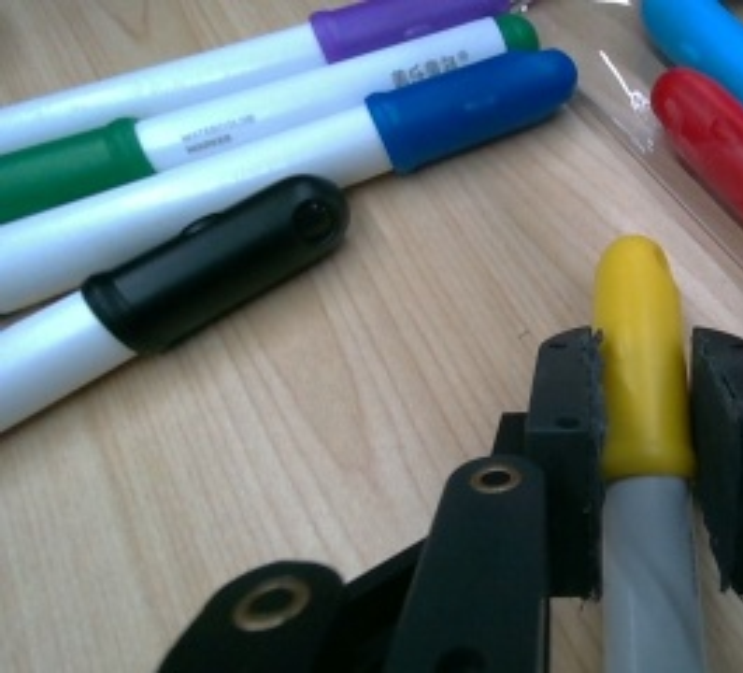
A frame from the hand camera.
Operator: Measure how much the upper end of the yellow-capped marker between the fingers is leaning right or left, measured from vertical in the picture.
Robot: left by 5 degrees
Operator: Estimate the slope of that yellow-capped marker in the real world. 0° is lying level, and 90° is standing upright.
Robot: 6 degrees
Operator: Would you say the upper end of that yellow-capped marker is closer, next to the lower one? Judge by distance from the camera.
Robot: nope
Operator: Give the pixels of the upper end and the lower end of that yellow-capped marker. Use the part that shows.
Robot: [631, 236] and [653, 479]
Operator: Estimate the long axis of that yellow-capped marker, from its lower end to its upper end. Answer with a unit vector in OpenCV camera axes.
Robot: (0.16, -0.84, 0.52)
